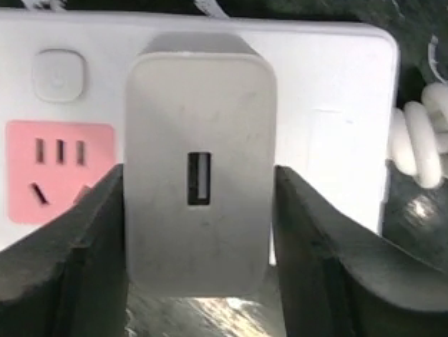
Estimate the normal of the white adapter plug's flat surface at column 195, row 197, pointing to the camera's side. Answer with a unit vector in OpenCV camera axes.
[0.08, 0.31, -0.95]
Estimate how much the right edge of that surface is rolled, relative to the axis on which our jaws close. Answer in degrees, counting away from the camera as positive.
3
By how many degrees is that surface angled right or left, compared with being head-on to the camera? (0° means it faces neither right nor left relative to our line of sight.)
Right by 2°.
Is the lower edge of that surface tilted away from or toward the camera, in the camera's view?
Away from the camera.
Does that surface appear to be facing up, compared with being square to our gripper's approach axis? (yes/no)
Yes.
